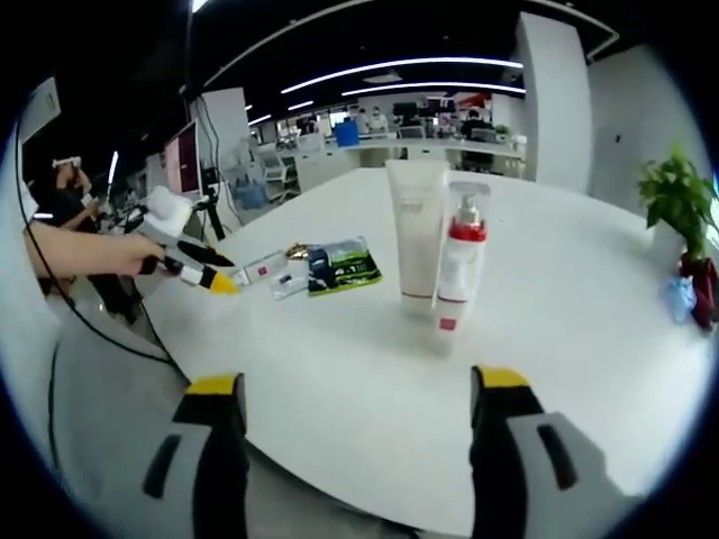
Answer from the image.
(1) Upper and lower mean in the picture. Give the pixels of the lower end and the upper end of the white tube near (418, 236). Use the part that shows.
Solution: (417, 314) and (416, 159)
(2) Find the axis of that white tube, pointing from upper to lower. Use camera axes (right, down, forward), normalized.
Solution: (0.11, 0.85, 0.51)
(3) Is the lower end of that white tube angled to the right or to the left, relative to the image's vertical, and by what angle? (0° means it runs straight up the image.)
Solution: 0 deg
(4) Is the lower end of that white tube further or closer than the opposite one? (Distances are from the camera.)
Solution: further
